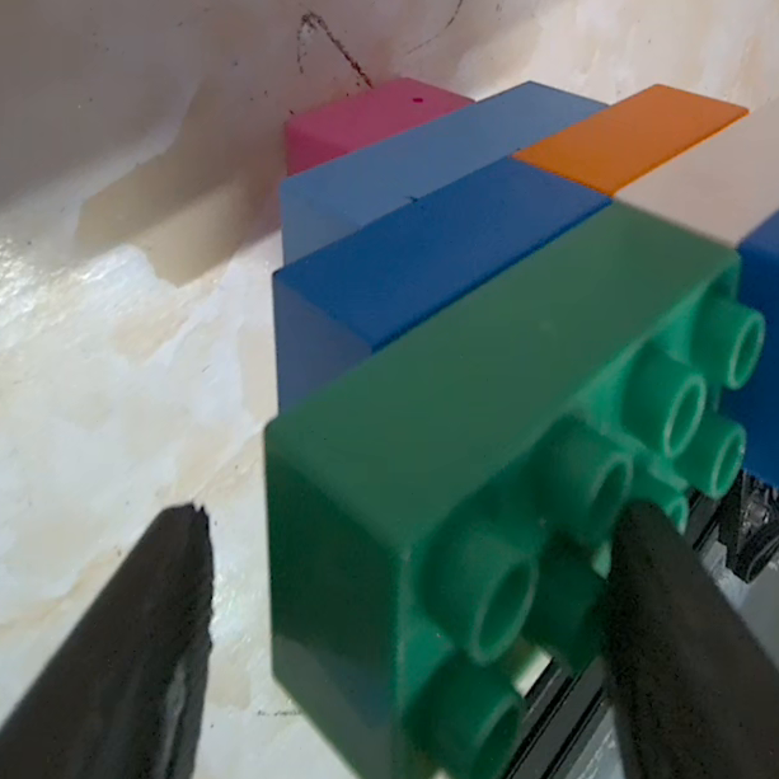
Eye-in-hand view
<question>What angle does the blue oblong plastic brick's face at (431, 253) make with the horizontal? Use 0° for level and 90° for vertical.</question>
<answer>88 degrees</answer>
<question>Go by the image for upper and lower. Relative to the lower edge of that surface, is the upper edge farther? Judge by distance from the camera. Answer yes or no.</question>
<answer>Yes</answer>
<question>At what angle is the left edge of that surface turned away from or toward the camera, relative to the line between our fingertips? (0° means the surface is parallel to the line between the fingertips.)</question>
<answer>0 degrees</answer>
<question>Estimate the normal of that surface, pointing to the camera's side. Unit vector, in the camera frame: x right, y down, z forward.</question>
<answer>x=-0.01, y=-0.76, z=-0.65</answer>
